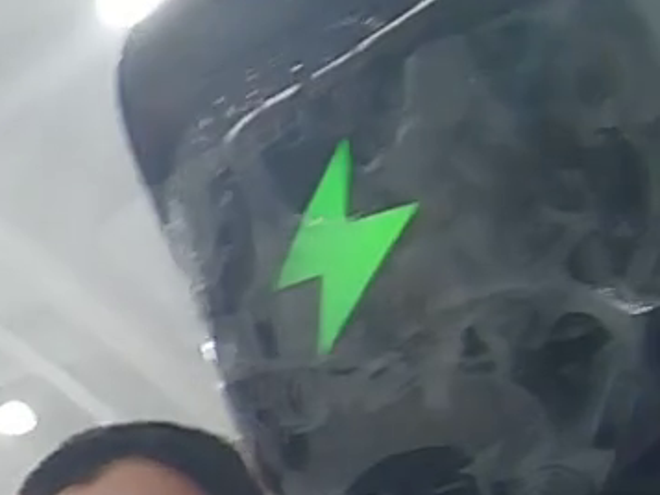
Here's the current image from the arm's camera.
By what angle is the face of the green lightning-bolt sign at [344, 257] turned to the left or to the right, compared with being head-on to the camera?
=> 31° left
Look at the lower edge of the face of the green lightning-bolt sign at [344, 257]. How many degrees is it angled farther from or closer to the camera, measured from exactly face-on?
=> 7° farther
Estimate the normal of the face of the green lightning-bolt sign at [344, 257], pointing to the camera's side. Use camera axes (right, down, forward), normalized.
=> [-0.51, 0.10, -0.85]
